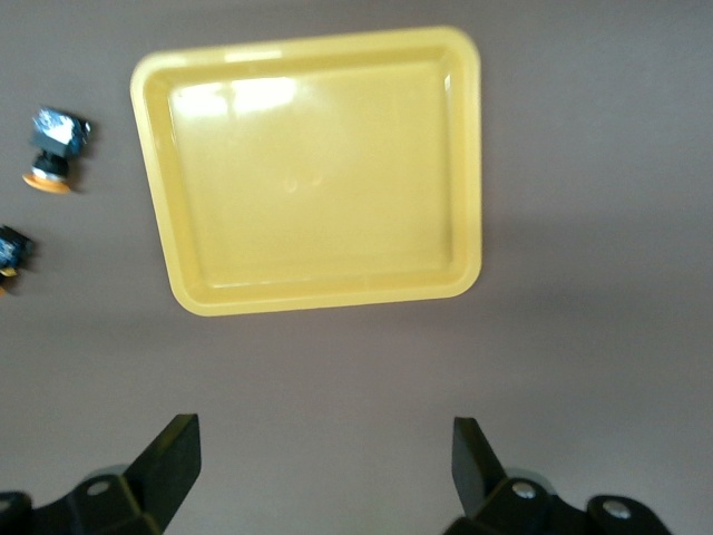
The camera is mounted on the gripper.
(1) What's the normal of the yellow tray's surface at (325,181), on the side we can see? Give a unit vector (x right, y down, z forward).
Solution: x=-0.01, y=0.27, z=-0.96
